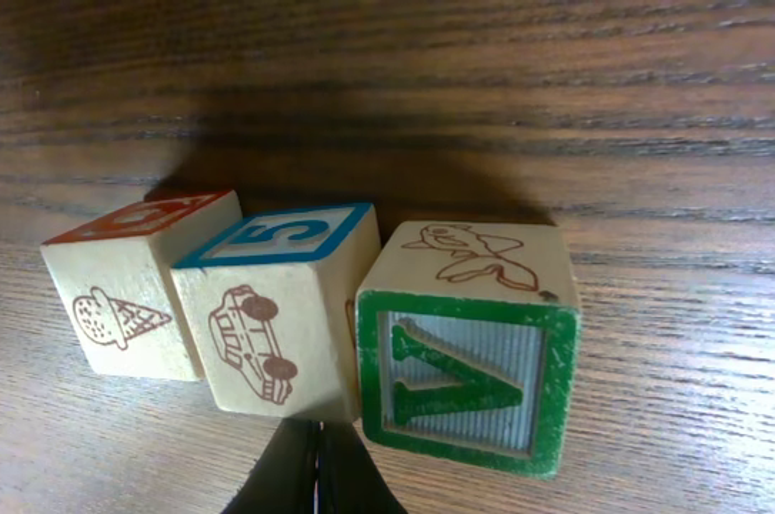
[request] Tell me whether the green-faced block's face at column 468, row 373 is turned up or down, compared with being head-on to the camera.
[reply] Down.
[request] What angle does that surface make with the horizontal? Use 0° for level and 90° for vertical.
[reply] 0°.
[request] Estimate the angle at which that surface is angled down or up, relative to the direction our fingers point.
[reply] 0°.
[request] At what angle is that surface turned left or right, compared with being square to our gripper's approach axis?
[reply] 21° left.
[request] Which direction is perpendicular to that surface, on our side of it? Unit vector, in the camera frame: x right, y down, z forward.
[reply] x=-0.22, y=0.39, z=-0.89
